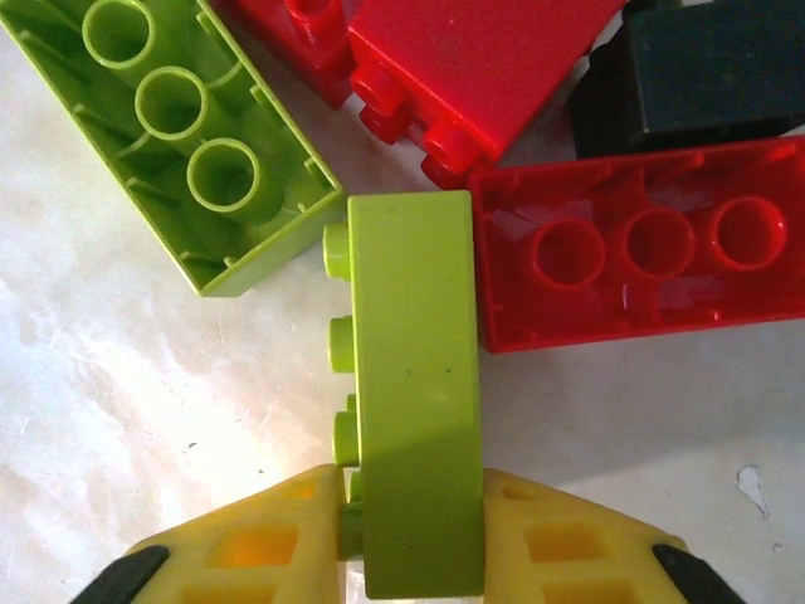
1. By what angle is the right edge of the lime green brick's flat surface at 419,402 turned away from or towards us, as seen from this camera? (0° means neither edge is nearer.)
2° away from us
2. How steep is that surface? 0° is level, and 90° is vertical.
1°
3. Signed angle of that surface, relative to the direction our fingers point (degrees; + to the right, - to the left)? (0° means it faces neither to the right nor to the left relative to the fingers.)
-1
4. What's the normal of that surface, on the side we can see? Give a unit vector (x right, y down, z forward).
[-0.01, -0.01, -1.00]
